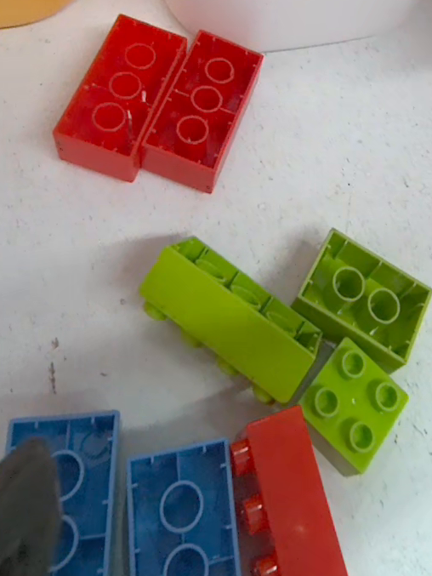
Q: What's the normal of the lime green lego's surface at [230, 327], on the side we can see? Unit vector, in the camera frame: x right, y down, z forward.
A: (-0.25, 0.17, -0.95)
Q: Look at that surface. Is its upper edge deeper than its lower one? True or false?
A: false
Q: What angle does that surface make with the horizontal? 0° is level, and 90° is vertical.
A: 33 degrees
